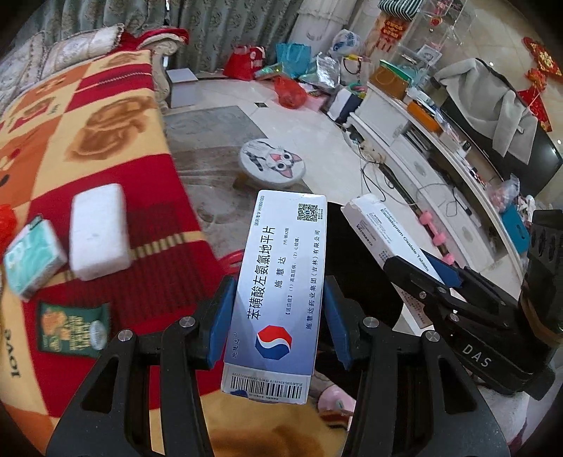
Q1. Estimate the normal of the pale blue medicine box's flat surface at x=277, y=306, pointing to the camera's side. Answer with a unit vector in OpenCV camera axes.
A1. x=-0.01, y=-0.49, z=-0.87

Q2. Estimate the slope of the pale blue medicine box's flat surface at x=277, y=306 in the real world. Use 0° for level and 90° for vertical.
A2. 20°

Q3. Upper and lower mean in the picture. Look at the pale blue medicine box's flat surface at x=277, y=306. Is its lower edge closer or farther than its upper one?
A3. Closer

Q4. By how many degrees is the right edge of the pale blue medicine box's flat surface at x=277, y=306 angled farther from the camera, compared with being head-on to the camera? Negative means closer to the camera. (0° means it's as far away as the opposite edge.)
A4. -2

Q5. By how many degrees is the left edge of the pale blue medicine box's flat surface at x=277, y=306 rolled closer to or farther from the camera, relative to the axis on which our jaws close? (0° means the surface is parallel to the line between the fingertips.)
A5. 2° farther from the camera

